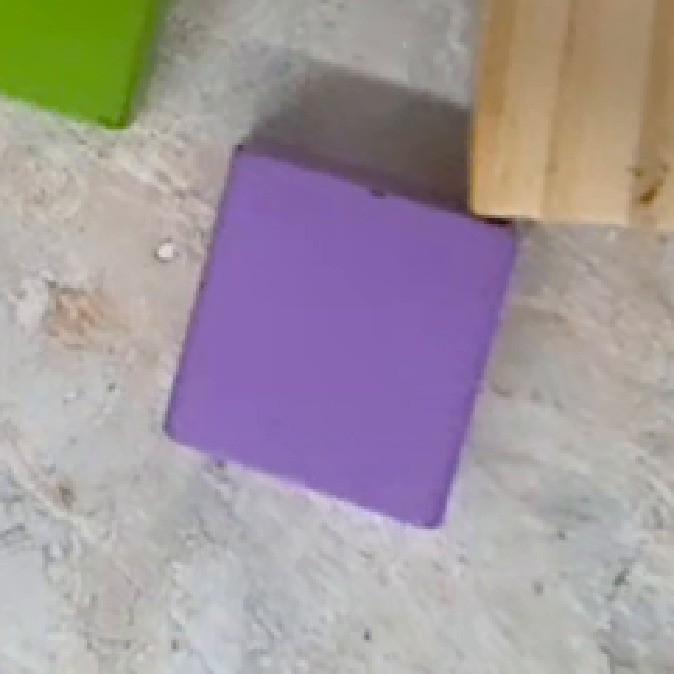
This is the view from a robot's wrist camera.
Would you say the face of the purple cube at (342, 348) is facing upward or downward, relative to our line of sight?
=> down
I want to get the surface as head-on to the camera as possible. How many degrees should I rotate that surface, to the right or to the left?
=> turn it right by 2 deg
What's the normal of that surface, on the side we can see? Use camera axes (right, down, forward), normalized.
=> x=-0.03, y=0.18, z=-0.98
